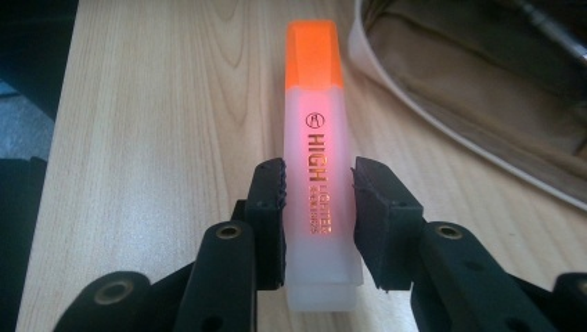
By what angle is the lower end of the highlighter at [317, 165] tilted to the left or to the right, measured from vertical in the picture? Right by 3 deg
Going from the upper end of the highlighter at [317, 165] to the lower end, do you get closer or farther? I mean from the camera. Closer
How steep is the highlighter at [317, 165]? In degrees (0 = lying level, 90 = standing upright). 2 deg
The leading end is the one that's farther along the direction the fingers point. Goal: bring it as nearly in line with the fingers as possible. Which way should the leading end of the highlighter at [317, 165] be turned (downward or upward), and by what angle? Turn it down by 49 deg
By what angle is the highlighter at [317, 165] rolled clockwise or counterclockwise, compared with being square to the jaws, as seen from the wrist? CCW by 1 deg
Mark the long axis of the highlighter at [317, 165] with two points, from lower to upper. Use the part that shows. [324, 310] and [309, 20]
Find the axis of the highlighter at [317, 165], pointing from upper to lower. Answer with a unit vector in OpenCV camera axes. x=0.02, y=0.92, z=-0.40
